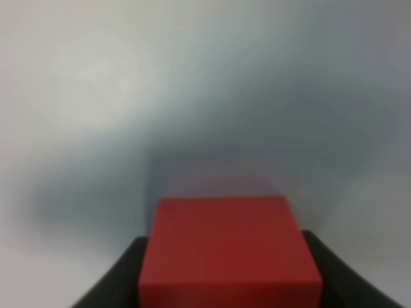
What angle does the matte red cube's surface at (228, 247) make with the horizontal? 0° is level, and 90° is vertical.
87 degrees.

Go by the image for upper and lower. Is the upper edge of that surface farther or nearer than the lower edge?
Farther.

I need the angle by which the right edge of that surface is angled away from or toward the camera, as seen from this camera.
3 degrees away.

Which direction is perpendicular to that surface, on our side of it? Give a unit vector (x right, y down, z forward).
x=0.00, y=-0.92, z=-0.39

